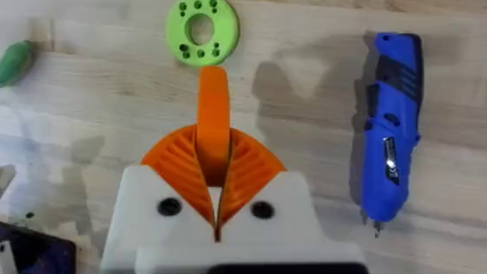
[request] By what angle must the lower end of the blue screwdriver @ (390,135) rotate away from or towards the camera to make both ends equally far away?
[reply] turn it 6° towards the camera
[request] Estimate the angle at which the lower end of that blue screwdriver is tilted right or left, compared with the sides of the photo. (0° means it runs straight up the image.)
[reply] 7° left
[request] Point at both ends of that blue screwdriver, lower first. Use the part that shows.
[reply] (377,237) and (403,32)
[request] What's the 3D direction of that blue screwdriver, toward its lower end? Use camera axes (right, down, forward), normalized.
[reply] x=-0.08, y=0.99, z=0.15
